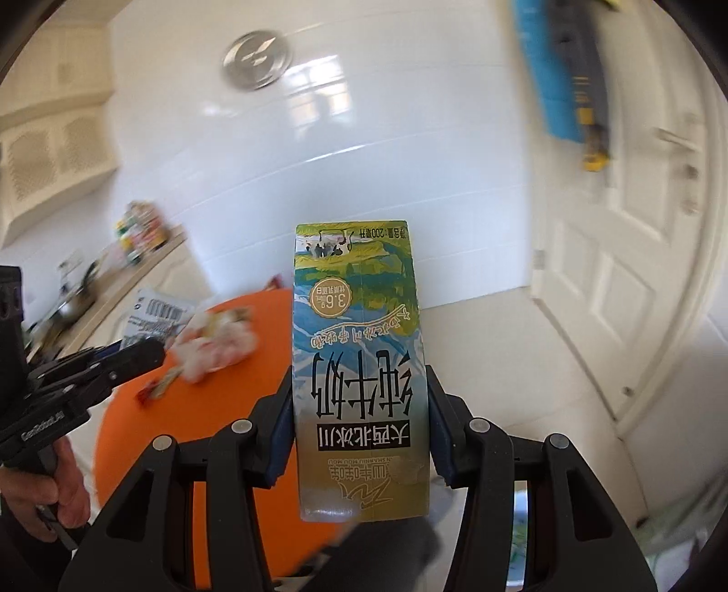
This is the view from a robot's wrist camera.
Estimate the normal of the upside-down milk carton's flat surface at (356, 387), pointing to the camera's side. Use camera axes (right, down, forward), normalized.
x=0.00, y=-0.32, z=-0.95
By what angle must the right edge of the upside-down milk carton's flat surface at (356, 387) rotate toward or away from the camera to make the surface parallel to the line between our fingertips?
Turn it away from the camera by 2°
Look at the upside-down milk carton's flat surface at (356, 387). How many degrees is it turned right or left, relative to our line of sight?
Left by 2°
